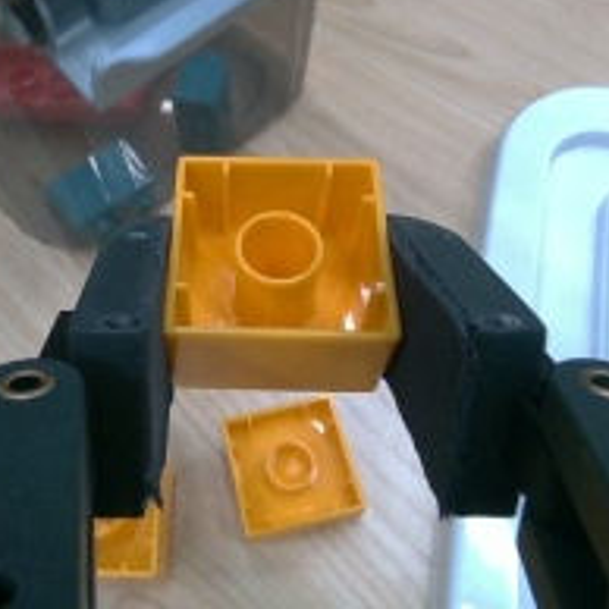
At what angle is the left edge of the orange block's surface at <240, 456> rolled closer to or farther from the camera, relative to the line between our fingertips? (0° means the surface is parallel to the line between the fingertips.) farther by 4°
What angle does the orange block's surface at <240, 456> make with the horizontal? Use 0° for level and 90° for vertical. 8°
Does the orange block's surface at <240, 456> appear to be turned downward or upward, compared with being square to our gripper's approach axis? up
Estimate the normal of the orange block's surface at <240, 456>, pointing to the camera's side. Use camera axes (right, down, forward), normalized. (0.04, -0.32, -0.95)
